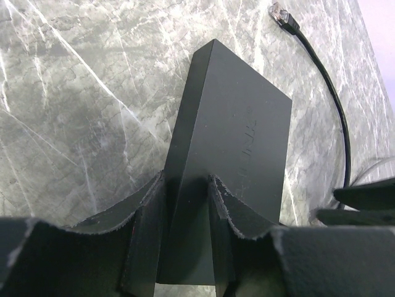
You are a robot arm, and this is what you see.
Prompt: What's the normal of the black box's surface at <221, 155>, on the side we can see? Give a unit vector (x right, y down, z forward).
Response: [0.59, -0.08, -0.81]

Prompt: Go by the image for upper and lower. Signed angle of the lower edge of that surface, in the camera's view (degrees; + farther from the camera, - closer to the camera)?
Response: -4

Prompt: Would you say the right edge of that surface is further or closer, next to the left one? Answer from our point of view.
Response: Further

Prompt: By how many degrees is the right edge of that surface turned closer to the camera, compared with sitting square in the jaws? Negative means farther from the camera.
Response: -36

